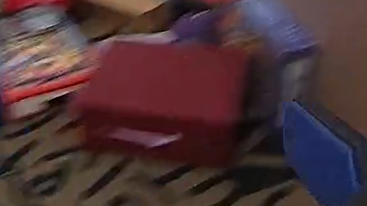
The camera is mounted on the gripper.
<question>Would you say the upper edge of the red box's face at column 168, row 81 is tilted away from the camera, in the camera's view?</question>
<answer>Yes</answer>
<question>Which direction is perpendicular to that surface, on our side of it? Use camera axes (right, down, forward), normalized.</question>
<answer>[-0.01, -0.77, -0.64]</answer>
